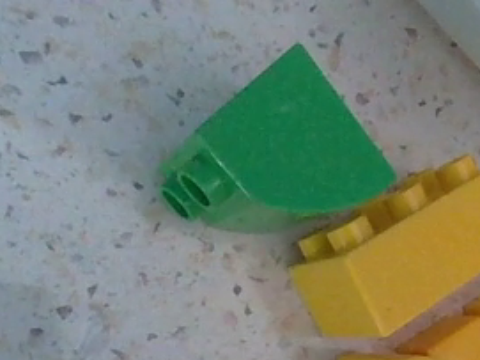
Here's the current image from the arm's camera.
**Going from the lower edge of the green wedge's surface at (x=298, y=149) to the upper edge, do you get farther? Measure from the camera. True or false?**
True

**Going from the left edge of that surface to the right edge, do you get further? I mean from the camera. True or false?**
True

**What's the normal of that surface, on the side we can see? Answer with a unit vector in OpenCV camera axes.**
(0.31, -0.19, -0.93)

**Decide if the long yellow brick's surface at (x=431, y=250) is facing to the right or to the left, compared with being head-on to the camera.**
Right

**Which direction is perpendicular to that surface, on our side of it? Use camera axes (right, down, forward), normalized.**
(0.31, -0.18, -0.93)

